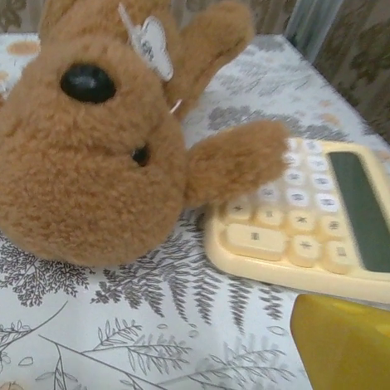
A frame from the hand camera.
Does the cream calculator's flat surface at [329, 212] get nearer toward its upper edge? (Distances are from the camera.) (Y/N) N
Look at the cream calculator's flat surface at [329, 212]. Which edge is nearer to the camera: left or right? left
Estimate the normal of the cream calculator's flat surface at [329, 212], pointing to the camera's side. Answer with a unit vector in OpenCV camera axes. x=0.20, y=-0.64, z=-0.74
